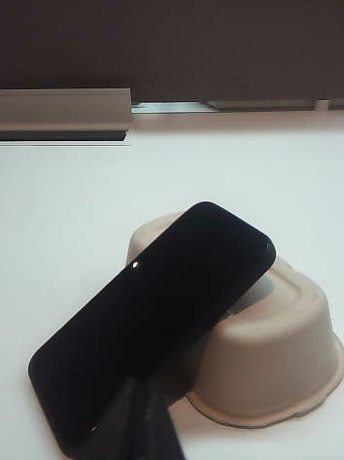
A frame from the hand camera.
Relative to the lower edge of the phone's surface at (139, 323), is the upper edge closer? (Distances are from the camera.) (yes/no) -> No.
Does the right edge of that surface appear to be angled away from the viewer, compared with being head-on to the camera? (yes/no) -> No.
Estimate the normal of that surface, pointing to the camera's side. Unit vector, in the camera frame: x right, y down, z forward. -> x=-0.33, y=-0.64, z=-0.69
